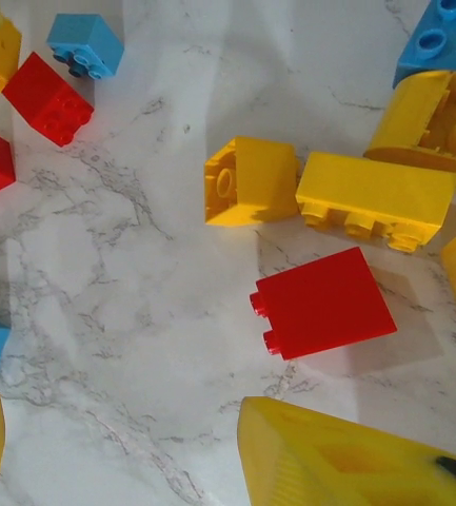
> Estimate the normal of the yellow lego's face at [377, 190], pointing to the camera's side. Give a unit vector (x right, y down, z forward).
(-0.23, -0.17, -0.96)
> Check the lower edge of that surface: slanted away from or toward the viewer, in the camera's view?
Toward the viewer.
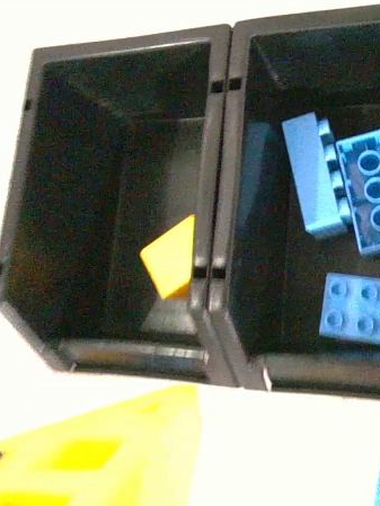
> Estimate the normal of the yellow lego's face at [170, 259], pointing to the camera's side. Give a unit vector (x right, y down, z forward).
(-0.50, -0.19, -0.85)
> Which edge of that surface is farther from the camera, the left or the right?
The left edge.
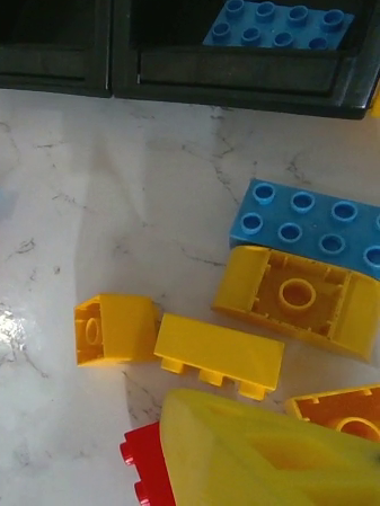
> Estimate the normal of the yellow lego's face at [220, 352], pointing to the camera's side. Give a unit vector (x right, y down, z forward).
(-0.08, -0.30, -0.95)
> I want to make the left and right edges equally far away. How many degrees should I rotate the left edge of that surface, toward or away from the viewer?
Turn it toward the viewer by 1 degree.
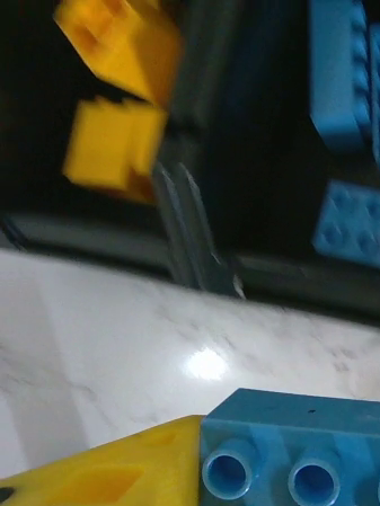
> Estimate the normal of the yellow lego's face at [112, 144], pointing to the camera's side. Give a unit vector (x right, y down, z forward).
(-0.50, -0.17, -0.85)
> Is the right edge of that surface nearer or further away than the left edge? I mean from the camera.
Nearer.
